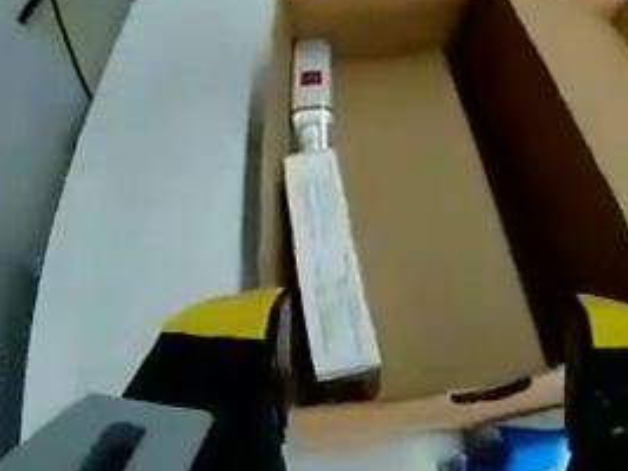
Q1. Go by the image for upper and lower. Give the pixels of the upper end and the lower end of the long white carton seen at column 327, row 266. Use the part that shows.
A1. column 307, row 147 and column 351, row 383

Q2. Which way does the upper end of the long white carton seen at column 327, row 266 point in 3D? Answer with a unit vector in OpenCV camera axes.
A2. [-0.12, -0.83, 0.55]

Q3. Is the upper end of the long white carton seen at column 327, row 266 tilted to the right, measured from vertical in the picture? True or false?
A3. false

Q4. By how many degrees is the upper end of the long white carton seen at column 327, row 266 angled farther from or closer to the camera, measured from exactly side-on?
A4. farther by 31 degrees

